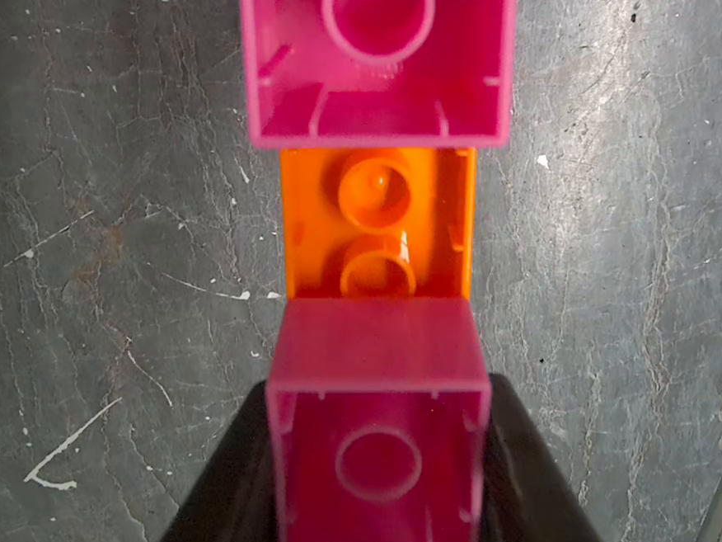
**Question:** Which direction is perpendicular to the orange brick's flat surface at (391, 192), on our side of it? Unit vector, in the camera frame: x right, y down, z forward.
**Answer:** x=-0.06, y=0.55, z=-0.84

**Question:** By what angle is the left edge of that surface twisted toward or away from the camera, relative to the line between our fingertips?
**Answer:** Away from the camera by 2 degrees

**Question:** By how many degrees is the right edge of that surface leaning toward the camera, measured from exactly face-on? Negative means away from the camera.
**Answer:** 1

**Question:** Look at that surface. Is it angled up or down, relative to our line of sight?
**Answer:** Down

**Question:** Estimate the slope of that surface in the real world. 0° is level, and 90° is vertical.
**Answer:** 3 degrees

